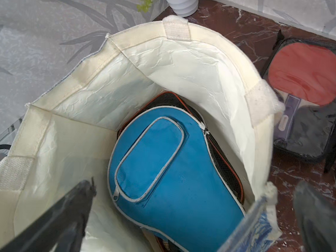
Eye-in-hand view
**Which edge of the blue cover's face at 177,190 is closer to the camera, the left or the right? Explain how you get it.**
Normal (right, down, forward): [-0.36, -0.32, -0.87]
Result: the right edge

